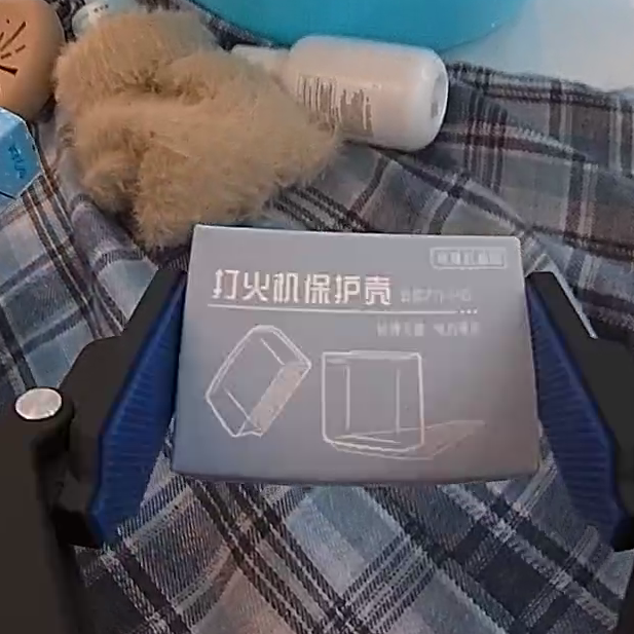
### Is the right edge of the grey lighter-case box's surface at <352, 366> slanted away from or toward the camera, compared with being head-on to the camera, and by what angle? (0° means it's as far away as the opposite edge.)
away from the camera by 5°

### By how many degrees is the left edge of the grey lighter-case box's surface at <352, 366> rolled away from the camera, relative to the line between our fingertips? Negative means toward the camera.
-4

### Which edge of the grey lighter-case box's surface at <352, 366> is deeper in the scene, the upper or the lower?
the upper edge

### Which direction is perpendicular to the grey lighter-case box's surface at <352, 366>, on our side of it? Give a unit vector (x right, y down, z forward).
(0.03, -0.27, -0.96)

